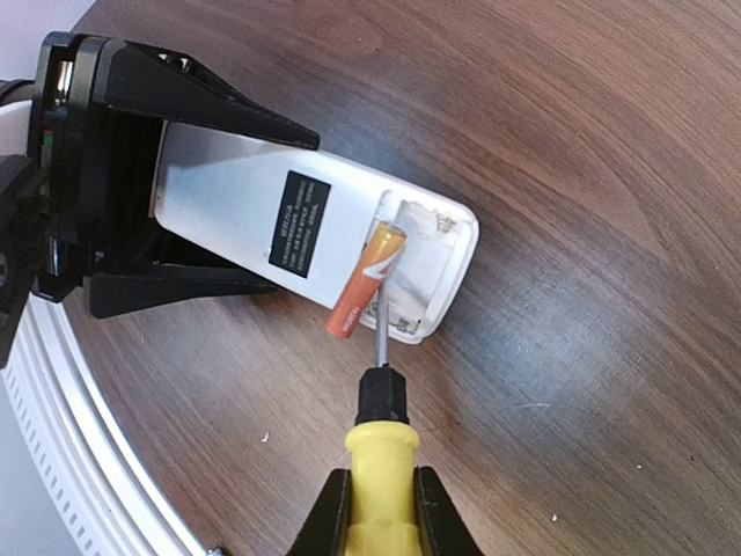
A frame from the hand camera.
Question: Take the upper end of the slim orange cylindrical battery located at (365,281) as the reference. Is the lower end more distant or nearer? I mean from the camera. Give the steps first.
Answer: Ends: lower (334,335); upper (395,226)
Axis, upper to lower (right, down, forward): [-0.47, 0.83, 0.29]
Result: more distant

